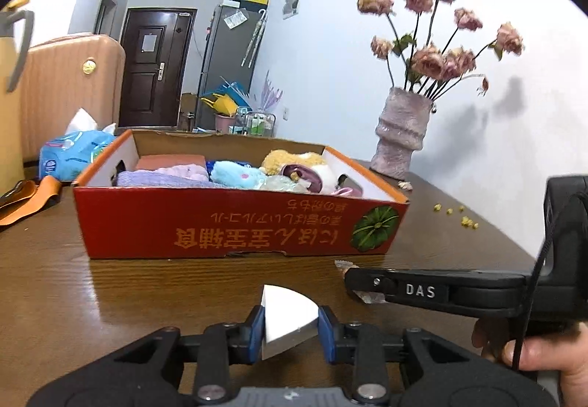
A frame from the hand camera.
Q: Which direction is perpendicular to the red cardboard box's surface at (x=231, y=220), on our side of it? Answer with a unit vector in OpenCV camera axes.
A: x=0.31, y=0.50, z=-0.81
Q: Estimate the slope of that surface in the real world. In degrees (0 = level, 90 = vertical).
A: 87°
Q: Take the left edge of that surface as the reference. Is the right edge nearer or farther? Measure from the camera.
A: farther
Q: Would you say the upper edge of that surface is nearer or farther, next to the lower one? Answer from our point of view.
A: nearer
